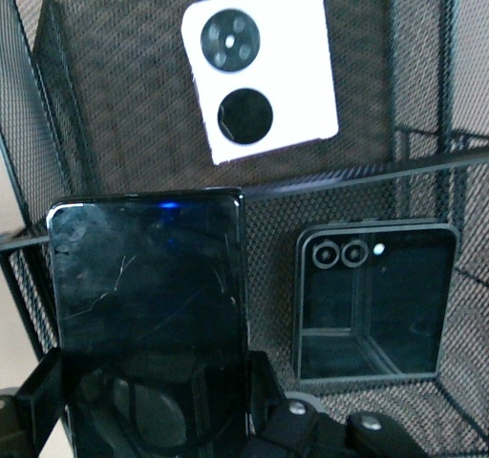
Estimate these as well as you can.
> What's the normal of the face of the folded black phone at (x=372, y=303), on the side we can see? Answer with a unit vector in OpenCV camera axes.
(0.13, 0.30, -0.95)
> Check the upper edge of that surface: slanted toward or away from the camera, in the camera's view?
toward
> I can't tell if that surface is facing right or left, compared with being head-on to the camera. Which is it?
right
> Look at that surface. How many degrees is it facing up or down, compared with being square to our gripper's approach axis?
11 degrees down
